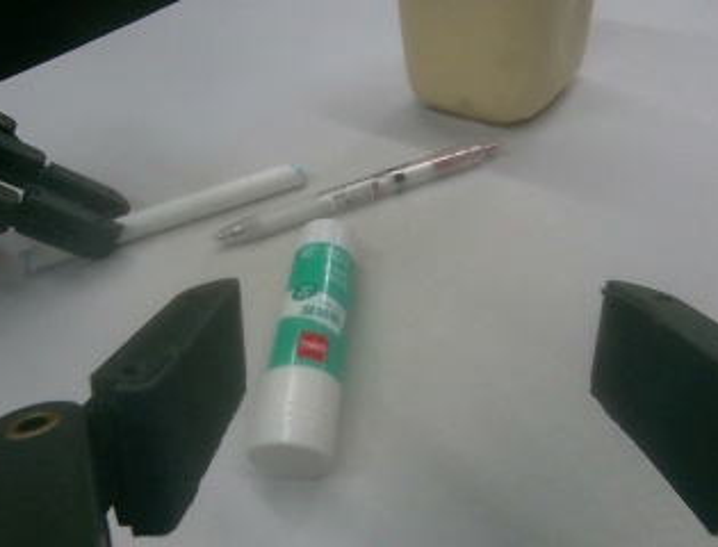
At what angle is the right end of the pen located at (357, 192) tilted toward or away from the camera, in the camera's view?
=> Away from the camera by 9°
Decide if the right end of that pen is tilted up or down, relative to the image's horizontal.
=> Up
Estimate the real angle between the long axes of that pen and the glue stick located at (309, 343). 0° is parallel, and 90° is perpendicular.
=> 68°
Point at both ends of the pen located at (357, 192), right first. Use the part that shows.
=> (498, 145) and (218, 239)
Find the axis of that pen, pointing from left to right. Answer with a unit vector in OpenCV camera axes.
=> [0.94, -0.34, 0.10]
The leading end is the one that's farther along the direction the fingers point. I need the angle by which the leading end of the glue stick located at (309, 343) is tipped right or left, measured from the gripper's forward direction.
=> Right by 3°
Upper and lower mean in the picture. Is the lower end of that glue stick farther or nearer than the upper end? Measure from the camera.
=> Nearer
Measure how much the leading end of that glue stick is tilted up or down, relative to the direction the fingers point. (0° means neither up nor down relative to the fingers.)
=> Up by 31°
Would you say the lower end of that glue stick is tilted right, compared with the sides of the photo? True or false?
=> False
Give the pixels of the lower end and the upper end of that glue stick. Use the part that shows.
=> (288, 477) and (329, 219)
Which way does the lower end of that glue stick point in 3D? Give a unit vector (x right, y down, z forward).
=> [-0.07, 0.74, -0.67]
